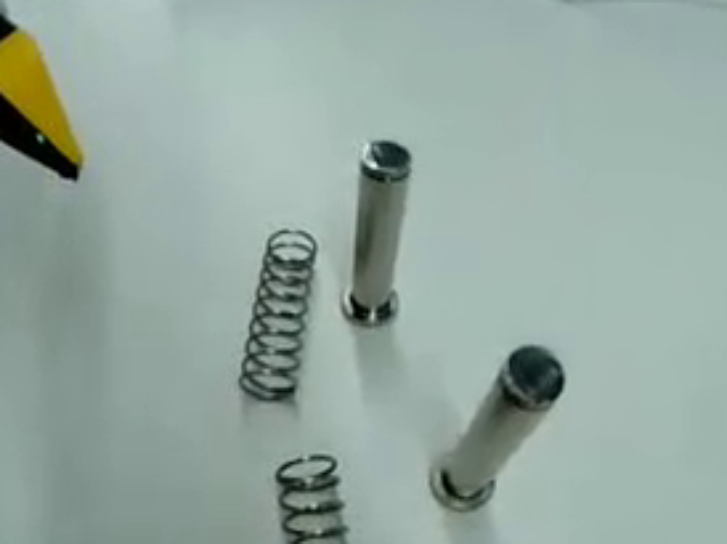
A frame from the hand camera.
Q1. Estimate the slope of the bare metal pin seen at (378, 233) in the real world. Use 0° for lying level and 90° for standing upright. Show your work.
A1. Ends: upper (388, 141); lower (369, 325)
Axis, lower to upper (right, down, forward): (0.05, -0.63, -0.78)
Up: (0.06, -0.64, -0.77)
Result: 89 deg

